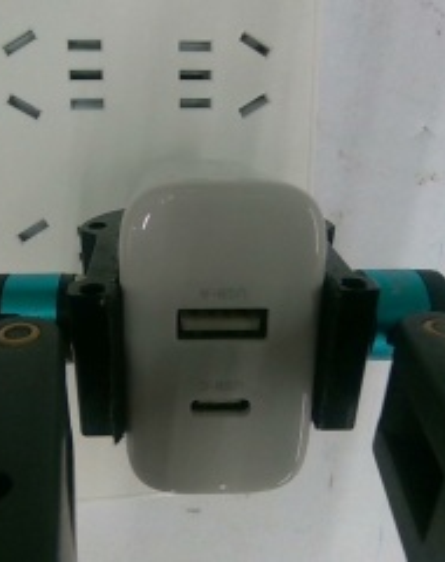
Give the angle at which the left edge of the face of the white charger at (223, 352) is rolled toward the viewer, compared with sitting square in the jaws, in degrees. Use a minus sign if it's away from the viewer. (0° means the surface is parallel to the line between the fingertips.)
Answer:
1
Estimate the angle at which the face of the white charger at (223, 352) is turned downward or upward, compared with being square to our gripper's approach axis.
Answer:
2 deg up.
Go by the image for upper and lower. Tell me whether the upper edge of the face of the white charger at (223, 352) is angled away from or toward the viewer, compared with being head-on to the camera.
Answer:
Toward.
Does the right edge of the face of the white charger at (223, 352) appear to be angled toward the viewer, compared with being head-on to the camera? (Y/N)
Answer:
N
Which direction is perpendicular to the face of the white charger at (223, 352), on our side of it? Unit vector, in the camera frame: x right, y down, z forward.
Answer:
(0.13, 0.27, -0.95)
